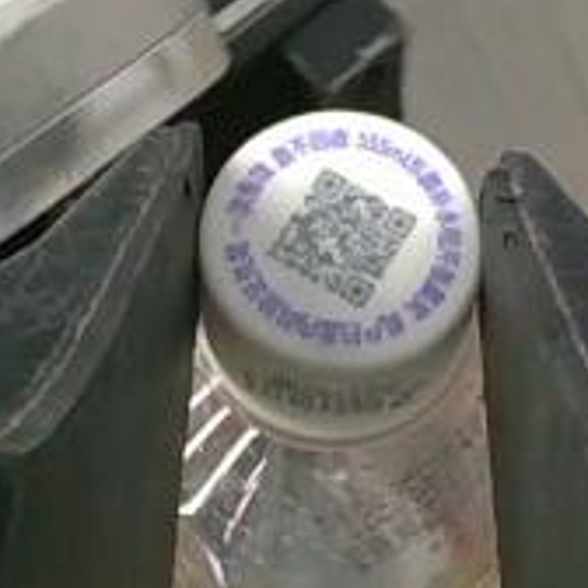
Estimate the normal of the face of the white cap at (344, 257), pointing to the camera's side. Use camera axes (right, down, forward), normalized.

(-0.01, -0.26, -0.97)

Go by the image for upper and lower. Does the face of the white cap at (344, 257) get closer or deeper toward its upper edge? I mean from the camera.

deeper

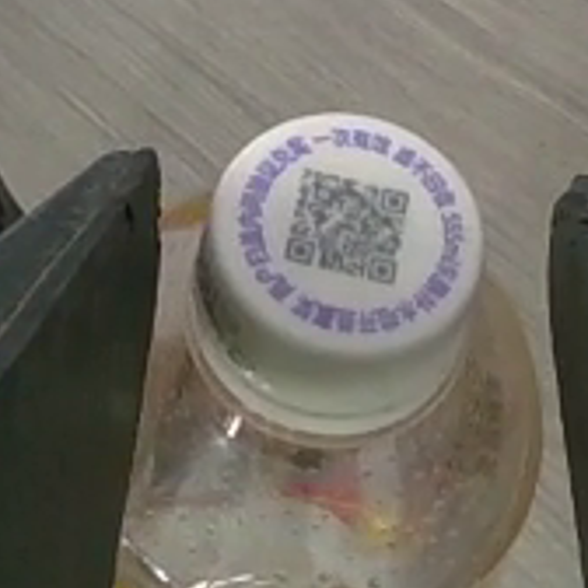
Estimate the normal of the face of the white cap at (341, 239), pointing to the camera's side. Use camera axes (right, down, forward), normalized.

(0.10, -0.37, -0.92)

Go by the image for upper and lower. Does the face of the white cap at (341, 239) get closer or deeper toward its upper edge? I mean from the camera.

deeper

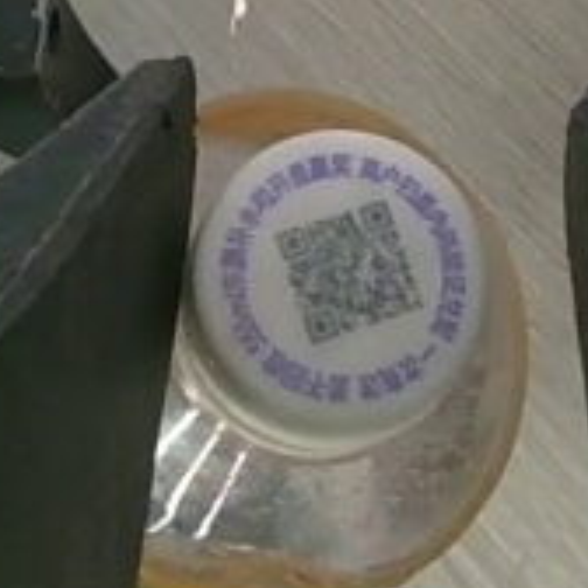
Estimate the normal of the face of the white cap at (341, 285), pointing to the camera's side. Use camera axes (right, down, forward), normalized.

(0.06, -0.11, -0.99)

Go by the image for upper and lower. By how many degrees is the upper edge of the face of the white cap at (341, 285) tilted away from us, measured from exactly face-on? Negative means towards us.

6

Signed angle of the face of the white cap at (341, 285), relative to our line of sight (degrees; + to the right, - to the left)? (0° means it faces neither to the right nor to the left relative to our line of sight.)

5

